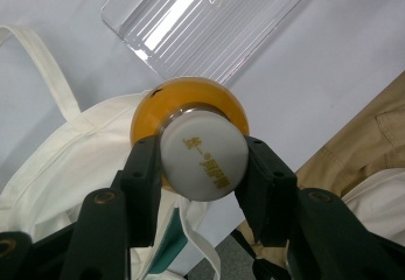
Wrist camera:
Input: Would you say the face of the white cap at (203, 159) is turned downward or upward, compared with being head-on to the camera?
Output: down
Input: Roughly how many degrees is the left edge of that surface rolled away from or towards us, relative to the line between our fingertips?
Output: 0°
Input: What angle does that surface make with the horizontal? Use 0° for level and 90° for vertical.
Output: 0°
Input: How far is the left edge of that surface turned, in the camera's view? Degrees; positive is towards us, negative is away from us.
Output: 7
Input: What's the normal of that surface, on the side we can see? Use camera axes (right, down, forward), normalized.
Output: (0.11, 0.18, -0.98)
